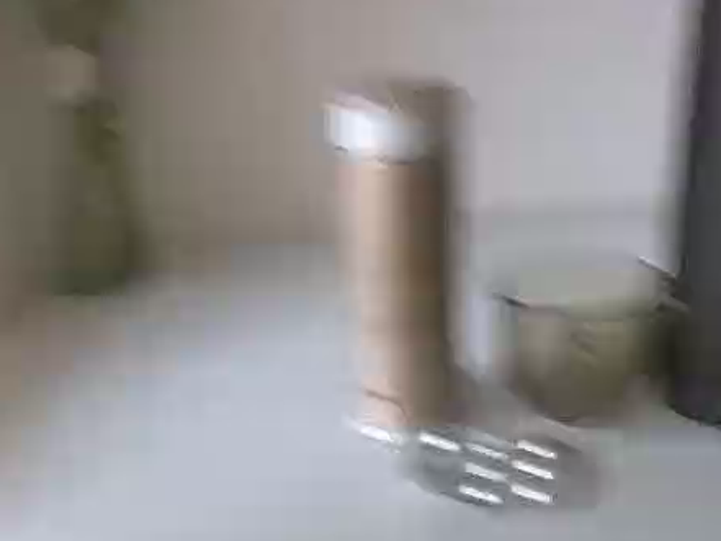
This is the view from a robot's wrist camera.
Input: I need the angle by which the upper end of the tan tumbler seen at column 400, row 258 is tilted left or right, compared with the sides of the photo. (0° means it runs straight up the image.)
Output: left by 4°
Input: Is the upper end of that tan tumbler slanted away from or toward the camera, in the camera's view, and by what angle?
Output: toward by 18°
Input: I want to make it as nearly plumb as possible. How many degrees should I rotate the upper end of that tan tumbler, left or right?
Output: turn it right by 2°
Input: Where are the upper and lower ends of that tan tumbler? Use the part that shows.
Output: column 393, row 81 and column 417, row 435
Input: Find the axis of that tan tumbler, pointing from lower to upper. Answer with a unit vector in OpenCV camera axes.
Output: (-0.11, -0.94, -0.31)
